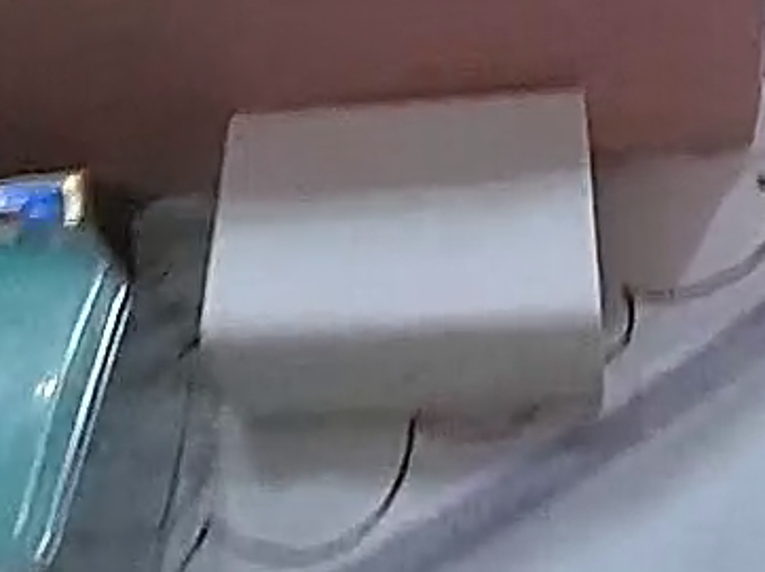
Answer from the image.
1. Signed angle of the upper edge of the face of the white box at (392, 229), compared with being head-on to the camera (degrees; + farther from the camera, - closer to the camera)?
35
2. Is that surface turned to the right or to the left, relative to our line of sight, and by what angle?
9 degrees to the left
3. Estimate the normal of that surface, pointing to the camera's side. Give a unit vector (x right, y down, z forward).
[-0.14, -0.53, -0.83]
